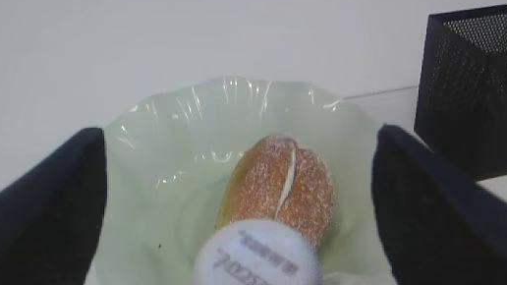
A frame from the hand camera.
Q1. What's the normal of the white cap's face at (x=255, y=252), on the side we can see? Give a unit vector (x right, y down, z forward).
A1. [-0.01, -0.79, -0.61]

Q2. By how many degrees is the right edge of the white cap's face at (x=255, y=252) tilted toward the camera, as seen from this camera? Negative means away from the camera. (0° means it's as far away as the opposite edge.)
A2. 0

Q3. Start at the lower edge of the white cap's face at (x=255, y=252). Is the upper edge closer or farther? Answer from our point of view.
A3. Farther.

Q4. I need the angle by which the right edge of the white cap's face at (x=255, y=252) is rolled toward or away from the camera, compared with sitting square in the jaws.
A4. 2° toward.

